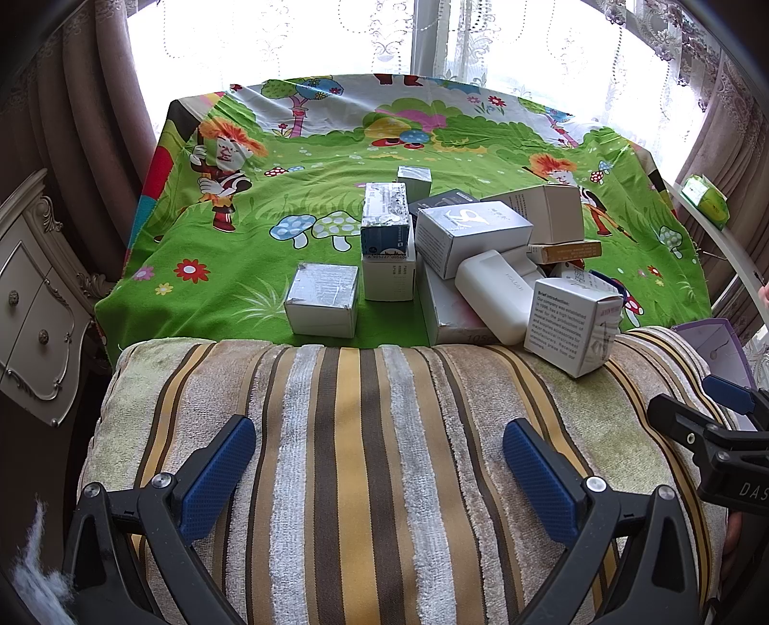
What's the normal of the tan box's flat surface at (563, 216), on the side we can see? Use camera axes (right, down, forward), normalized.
(0.26, 0.21, -0.94)
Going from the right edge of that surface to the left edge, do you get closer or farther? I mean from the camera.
closer
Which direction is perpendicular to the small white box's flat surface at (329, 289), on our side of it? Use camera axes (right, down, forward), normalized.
(0.05, -0.62, -0.78)
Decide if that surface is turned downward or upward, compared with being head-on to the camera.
up
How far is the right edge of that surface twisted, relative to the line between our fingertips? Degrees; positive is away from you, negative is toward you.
1
